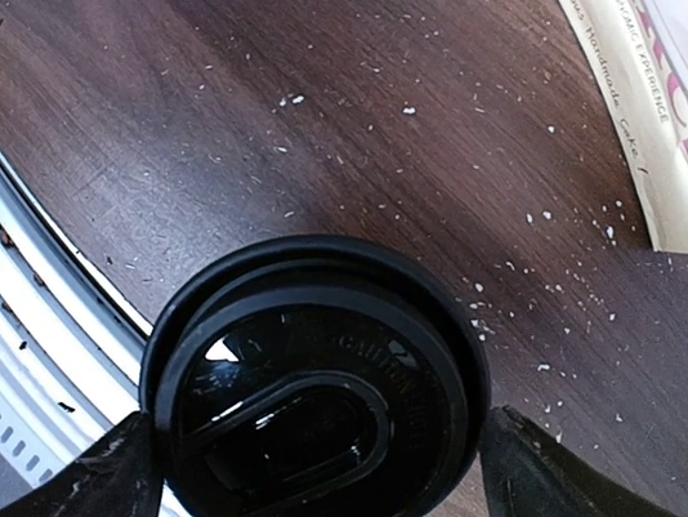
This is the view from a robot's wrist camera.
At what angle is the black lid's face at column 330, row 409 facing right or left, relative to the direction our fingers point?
Left by 2°
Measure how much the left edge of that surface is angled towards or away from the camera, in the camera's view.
0°
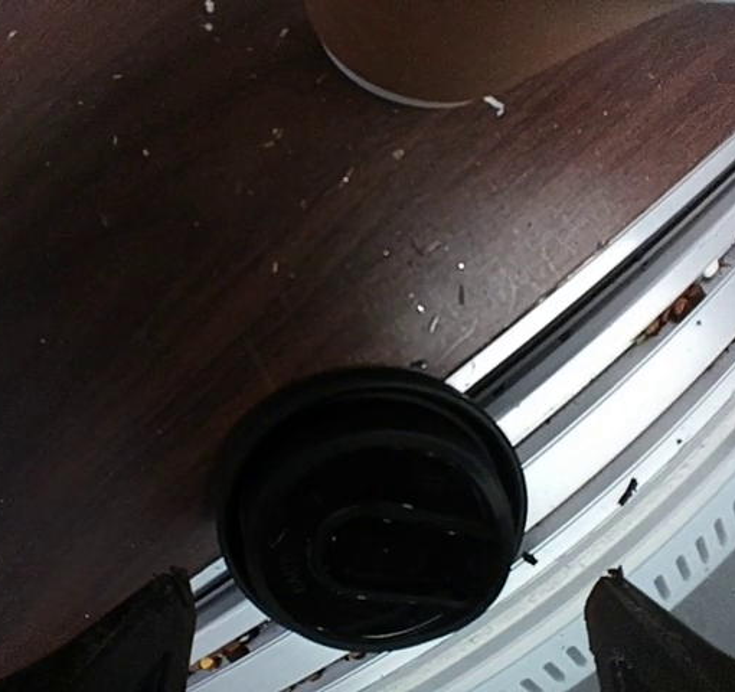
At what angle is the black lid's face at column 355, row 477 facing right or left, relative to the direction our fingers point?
Right by 6°
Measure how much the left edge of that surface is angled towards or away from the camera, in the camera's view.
Towards by 1°
